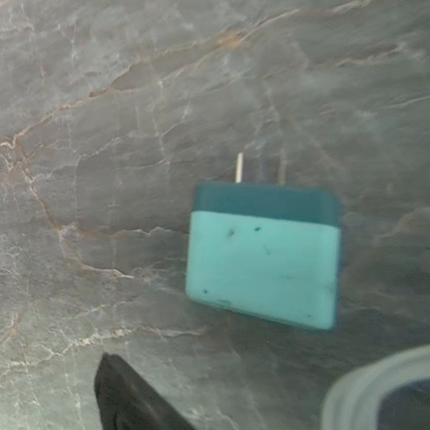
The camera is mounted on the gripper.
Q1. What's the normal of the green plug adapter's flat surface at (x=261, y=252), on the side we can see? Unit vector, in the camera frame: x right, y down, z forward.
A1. [0.06, -0.22, -0.97]

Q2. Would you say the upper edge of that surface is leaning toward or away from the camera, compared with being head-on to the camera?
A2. away

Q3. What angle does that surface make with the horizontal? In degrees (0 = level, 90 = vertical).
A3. 3°

